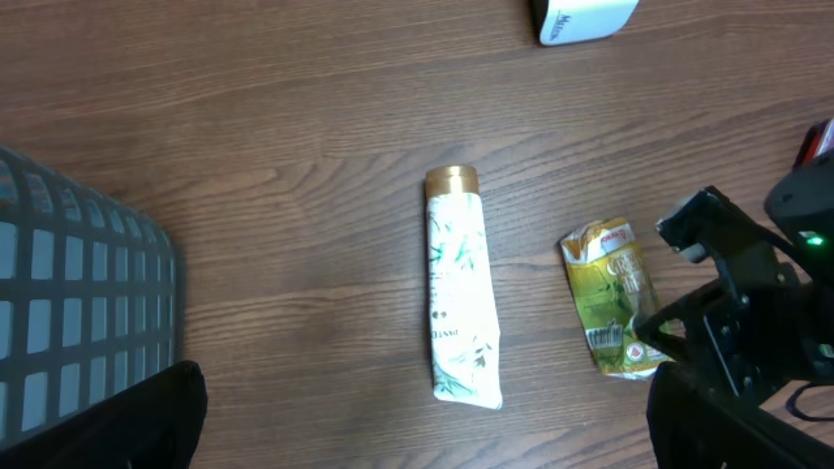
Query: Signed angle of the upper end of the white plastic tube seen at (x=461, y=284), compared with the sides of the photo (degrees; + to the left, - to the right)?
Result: 4
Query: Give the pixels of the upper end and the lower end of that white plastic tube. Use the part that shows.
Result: (x=451, y=167) and (x=470, y=409)
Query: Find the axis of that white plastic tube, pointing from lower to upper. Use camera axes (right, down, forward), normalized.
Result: x=-0.06, y=-0.99, z=0.16
